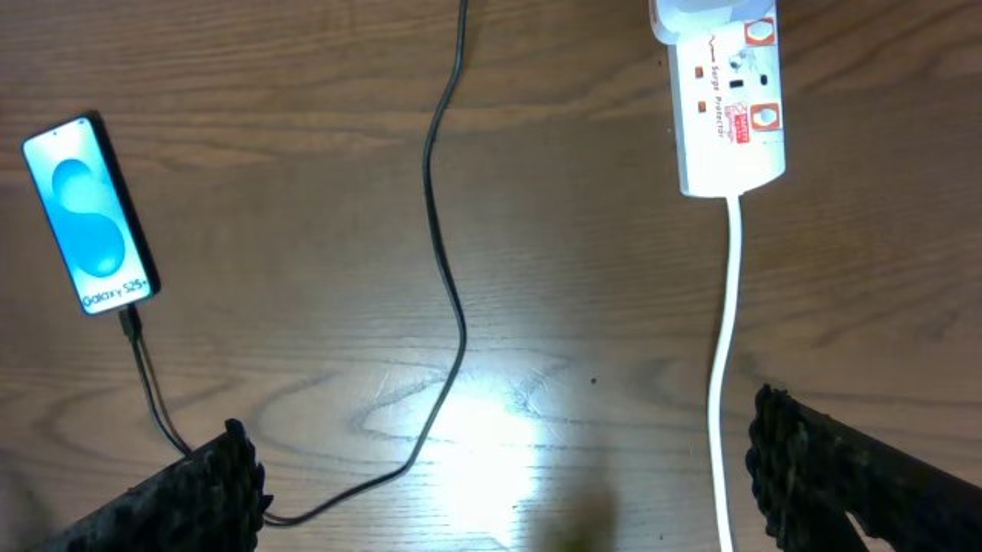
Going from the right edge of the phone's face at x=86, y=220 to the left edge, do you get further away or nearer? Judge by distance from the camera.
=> further away
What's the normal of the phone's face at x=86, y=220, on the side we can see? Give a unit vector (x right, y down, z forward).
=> (-0.15, 0.16, -0.98)
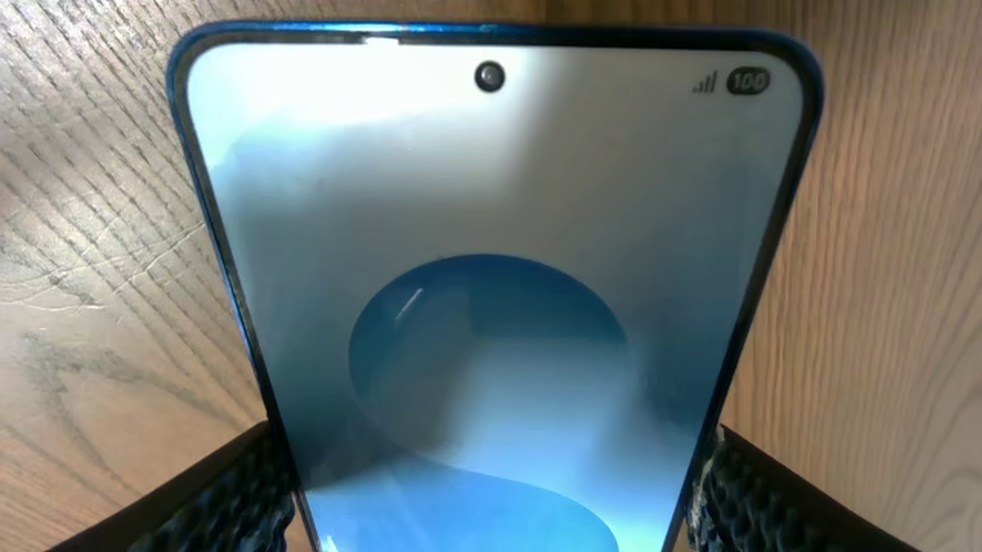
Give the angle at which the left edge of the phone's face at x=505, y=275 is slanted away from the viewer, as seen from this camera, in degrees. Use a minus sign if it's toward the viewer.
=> 1
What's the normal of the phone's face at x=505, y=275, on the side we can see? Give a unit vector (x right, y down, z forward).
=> (-0.04, 0.43, -0.90)
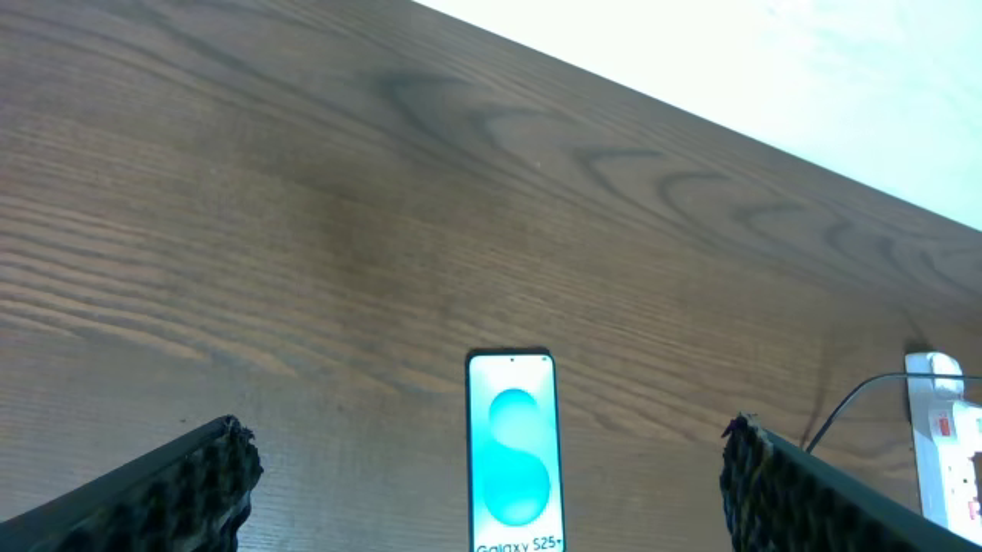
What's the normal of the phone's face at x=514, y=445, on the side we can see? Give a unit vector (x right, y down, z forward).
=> (0.29, -0.23, -0.93)
